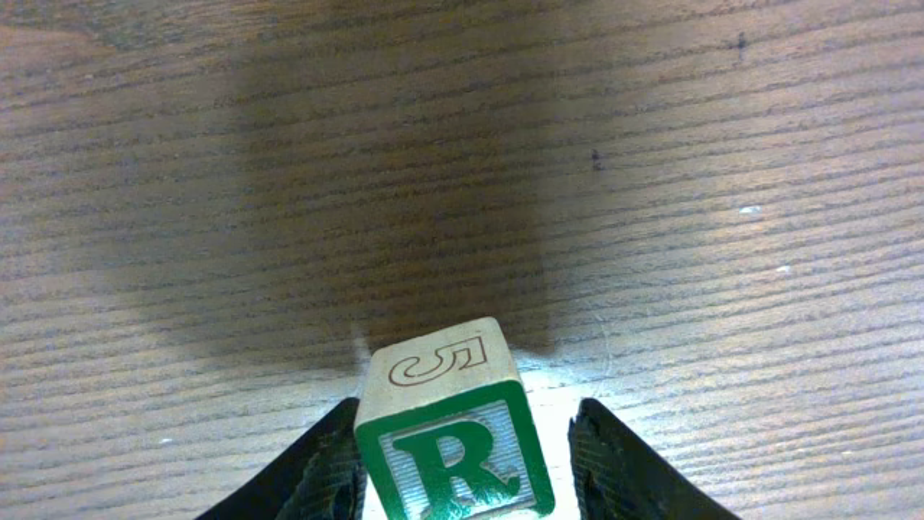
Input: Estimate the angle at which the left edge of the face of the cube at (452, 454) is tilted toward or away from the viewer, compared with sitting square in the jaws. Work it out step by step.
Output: Normal (right, down, forward): (0.06, 0.17, -0.98)
Line between the fingertips: (1.00, 0.01, -0.01)
Result: Toward by 4 degrees
